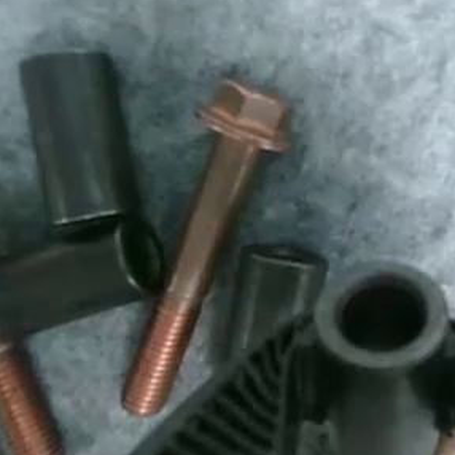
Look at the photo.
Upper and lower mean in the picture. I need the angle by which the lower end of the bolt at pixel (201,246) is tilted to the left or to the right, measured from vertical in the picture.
21 degrees to the left

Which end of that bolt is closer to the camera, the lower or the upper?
The upper end

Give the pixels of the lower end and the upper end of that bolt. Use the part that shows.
(137,414) and (260,90)

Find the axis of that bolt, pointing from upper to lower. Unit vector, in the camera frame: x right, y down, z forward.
[-0.32, 0.88, 0.34]

